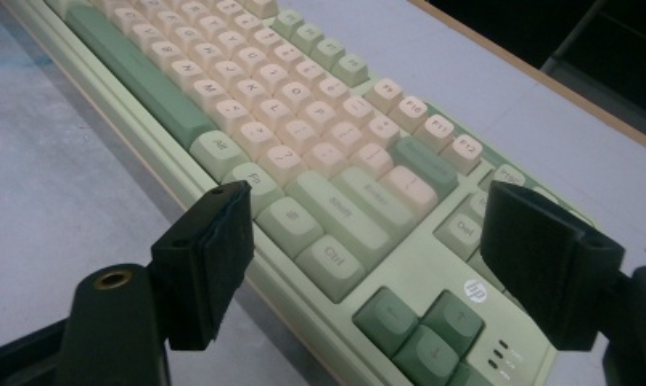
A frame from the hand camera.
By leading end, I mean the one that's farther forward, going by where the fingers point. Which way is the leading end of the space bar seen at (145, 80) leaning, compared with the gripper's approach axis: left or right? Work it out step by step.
Ends: upper (73, 5); lower (201, 140)
Axis, lower to upper (right, down, forward): [-0.68, -0.65, 0.34]
Fingers: [0.04, -0.31, 0.95]
Result: left
